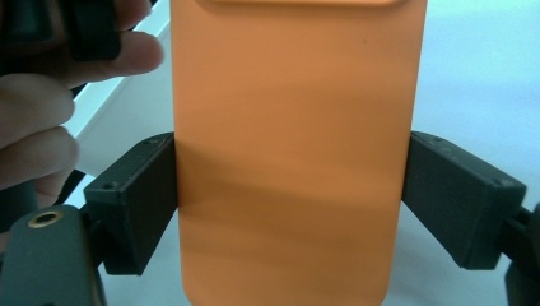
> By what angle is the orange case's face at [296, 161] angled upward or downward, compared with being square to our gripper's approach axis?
up by 8 degrees
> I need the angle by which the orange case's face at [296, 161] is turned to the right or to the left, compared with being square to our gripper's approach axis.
left by 3 degrees
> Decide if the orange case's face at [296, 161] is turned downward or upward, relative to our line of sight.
down
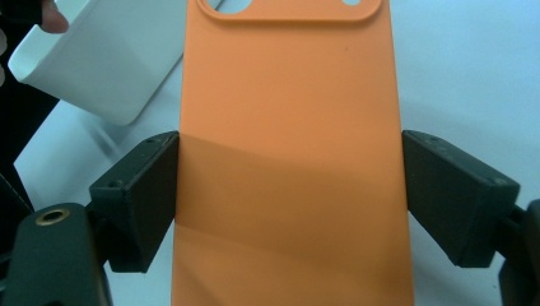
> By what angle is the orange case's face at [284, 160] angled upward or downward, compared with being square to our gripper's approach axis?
up by 22 degrees
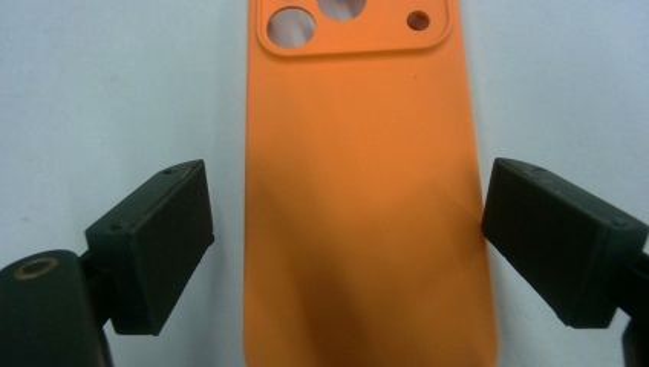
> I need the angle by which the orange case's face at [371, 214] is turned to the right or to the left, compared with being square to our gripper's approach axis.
left by 5 degrees
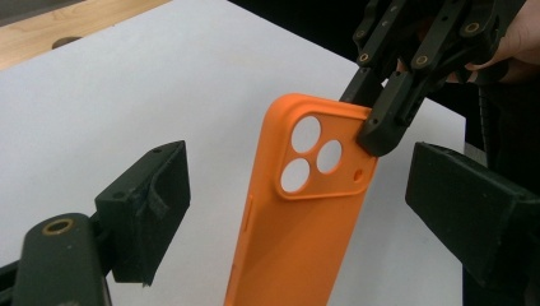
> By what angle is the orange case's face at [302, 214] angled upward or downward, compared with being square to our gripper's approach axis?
down by 5 degrees
